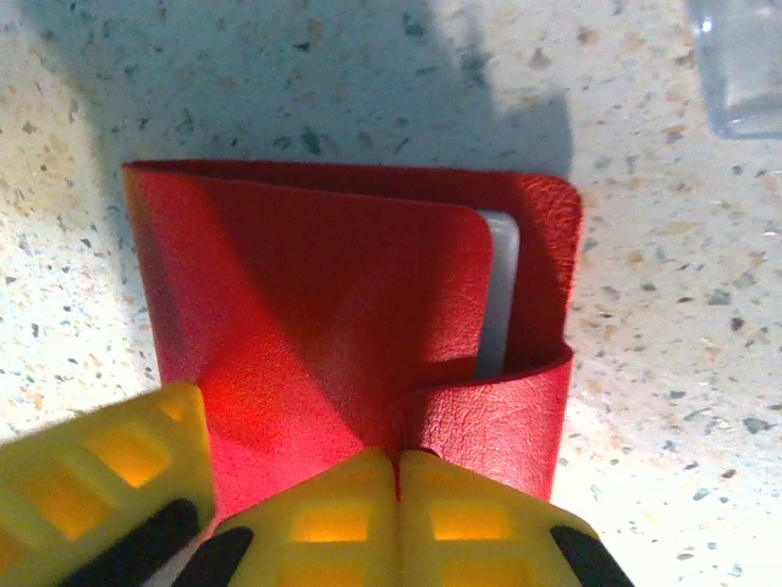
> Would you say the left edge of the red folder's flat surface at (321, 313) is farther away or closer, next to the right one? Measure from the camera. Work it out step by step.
Normal (right, down, forward): x=-0.21, y=0.34, z=-0.92
Result: farther away
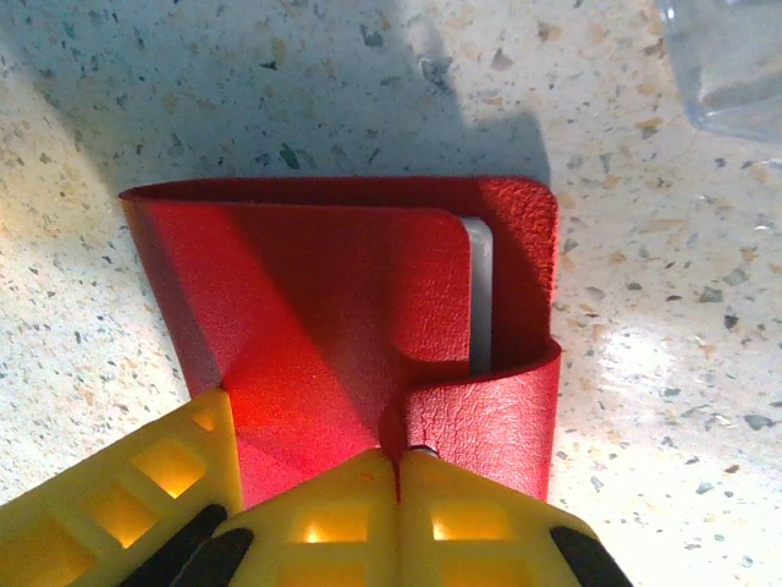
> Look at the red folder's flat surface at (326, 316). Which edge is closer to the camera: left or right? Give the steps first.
Normal (right, down, forward): x=-0.28, y=0.40, z=-0.87
Result: the right edge
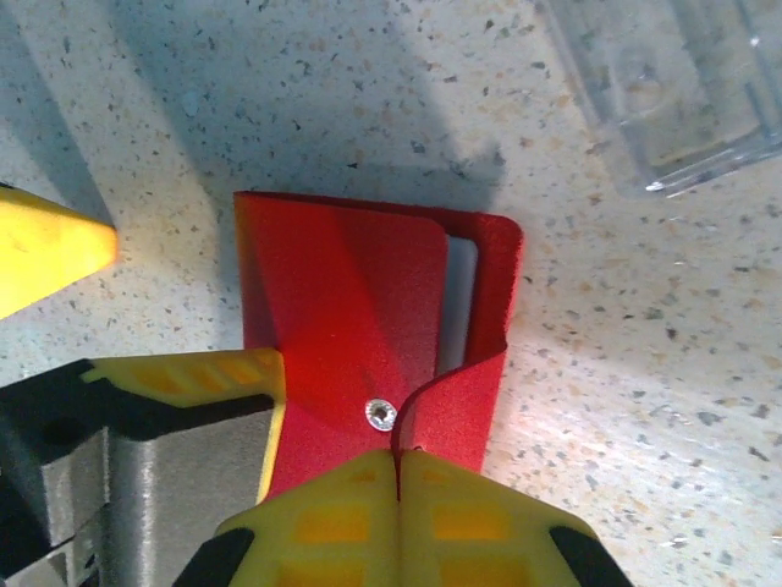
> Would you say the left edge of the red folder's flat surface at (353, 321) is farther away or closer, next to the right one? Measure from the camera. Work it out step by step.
Normal (right, down, forward): x=-0.48, y=0.22, z=-0.85
Result: farther away
